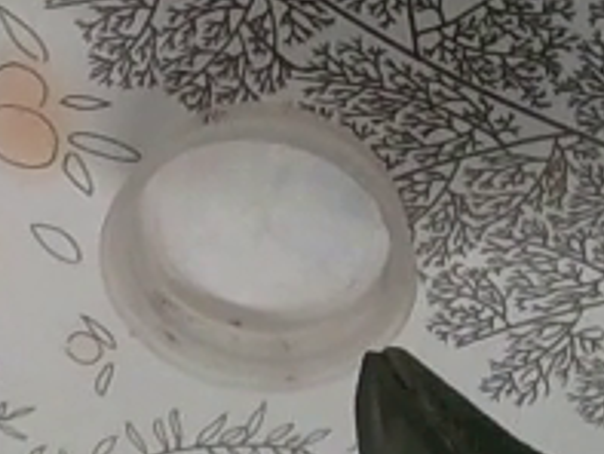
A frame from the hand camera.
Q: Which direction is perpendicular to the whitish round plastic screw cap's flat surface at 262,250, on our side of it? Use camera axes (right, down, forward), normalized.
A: (-0.08, 0.55, -0.83)
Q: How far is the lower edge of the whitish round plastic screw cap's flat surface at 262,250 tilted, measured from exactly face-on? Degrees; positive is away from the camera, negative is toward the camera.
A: 34
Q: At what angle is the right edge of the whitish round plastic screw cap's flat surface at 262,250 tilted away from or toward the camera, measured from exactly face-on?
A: Toward by 8 deg
